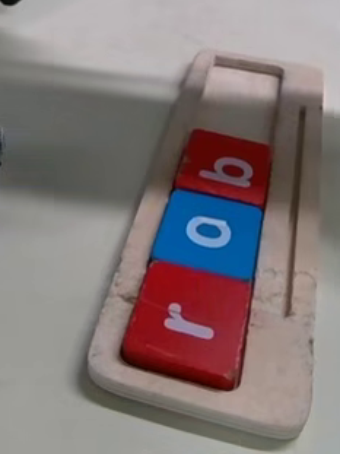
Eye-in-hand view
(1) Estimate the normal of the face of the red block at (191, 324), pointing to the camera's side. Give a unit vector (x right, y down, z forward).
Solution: x=0.09, y=-0.64, z=-0.76
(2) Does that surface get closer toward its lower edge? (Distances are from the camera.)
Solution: yes
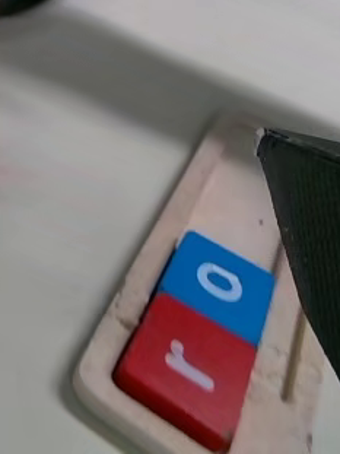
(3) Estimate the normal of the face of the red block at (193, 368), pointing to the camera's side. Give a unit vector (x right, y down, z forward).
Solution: x=0.40, y=-0.64, z=-0.66
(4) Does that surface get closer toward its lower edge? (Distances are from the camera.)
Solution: yes
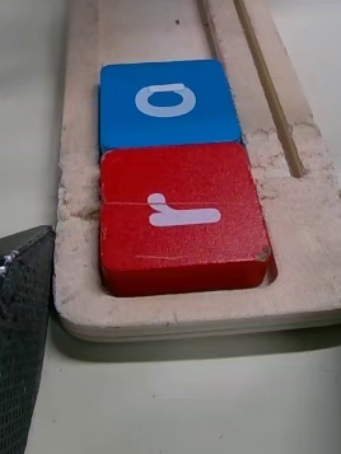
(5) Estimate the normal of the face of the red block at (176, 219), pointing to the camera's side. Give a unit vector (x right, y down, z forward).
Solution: x=0.06, y=-0.61, z=-0.79
